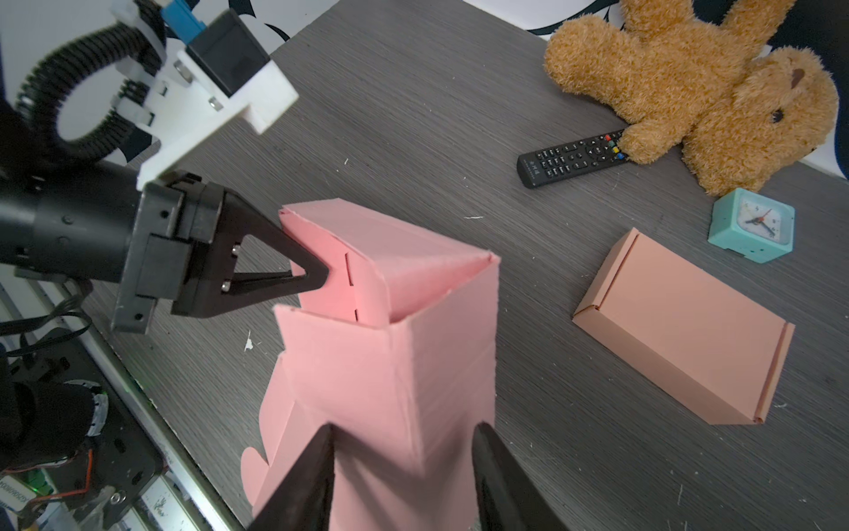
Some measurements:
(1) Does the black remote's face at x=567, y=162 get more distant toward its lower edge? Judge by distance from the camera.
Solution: No.
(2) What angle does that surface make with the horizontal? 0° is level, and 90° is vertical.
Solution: 5 degrees.
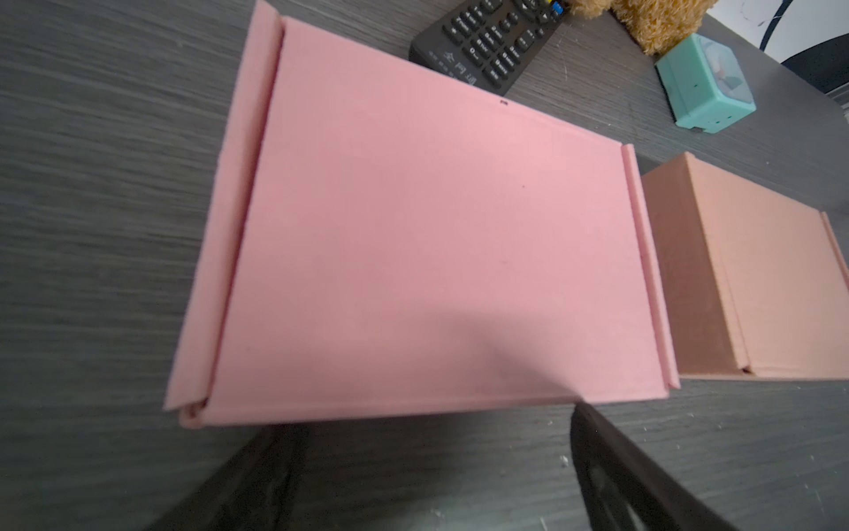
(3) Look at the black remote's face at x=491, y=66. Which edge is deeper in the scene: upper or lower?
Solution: The upper edge.
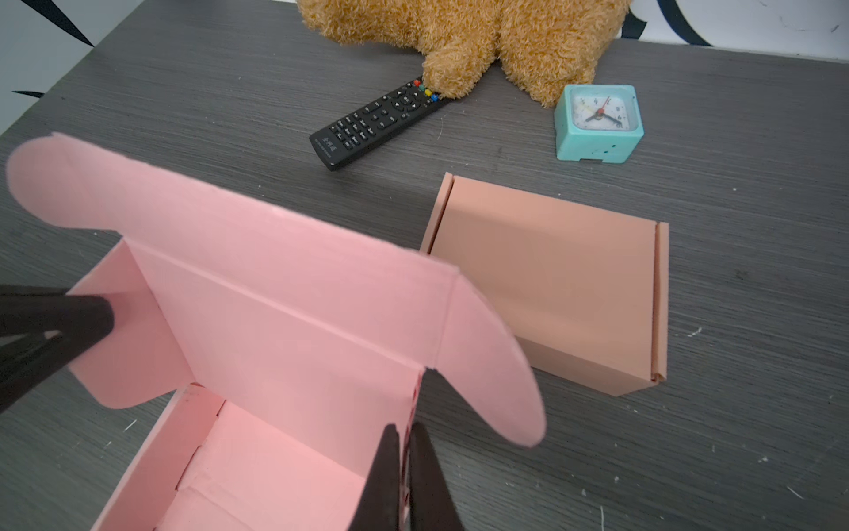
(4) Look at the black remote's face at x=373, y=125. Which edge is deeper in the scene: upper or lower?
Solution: The upper edge.
